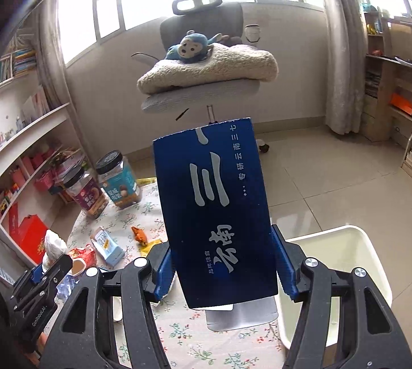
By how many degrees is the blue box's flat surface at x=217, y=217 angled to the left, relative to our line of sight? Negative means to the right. 1
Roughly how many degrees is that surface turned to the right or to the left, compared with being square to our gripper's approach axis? Right by 2 deg.
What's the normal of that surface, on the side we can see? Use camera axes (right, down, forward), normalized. (-0.08, 0.01, -1.00)
